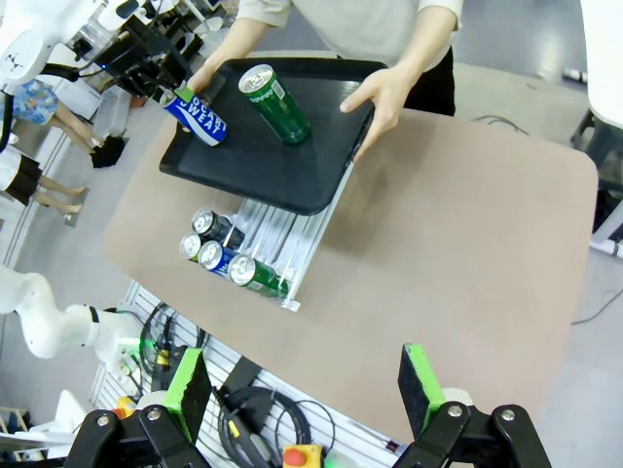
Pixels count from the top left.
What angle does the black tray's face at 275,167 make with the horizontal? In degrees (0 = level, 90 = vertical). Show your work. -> Normal (right, down, forward): [-0.39, -0.32, -0.86]
Up: [-0.39, -0.34, -0.86]
Result: 1 degree
